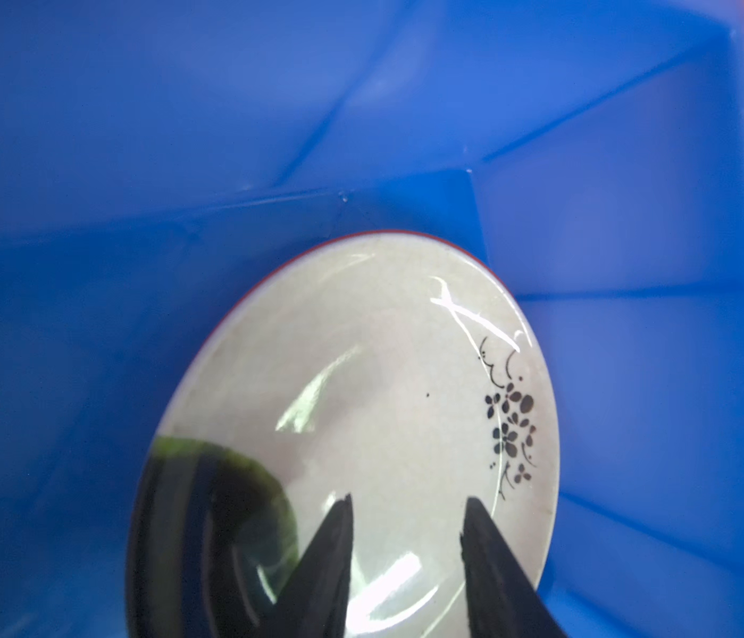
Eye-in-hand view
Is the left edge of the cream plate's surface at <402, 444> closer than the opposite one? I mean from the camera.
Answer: Yes
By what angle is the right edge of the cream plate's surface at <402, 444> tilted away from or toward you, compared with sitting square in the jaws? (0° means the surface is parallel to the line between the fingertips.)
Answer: Away by 33 degrees
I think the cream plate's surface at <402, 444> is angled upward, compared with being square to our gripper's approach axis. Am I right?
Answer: Yes
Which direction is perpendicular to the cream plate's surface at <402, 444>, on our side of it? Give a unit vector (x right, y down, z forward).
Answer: x=0.47, y=0.00, z=-0.88
